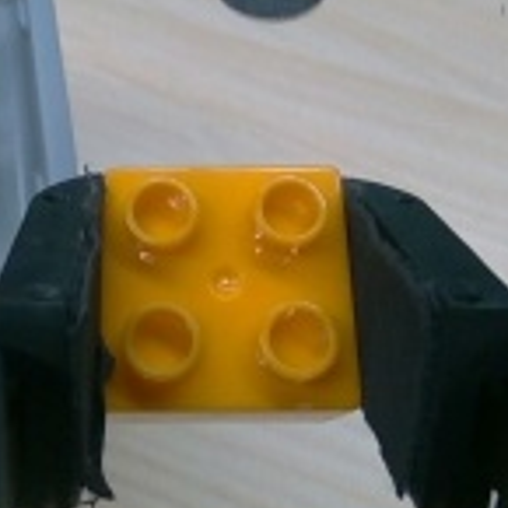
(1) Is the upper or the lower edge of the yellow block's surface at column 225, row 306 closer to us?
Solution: the lower edge
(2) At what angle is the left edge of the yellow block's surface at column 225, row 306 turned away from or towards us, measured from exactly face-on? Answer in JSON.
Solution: {"direction": "towards", "degrees": 5}
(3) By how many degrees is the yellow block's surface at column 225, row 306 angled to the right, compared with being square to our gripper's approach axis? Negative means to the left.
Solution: -1
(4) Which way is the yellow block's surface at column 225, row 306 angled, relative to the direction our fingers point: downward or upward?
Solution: up
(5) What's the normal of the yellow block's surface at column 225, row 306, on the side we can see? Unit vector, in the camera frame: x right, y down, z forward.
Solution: (0.11, -0.30, -0.95)
